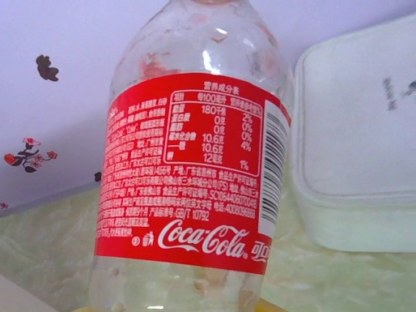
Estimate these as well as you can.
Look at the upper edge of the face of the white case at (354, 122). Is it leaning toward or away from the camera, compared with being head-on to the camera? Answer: Away from the camera.
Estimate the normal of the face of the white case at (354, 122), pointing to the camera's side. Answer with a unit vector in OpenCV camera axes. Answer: x=-0.38, y=-0.65, z=-0.65
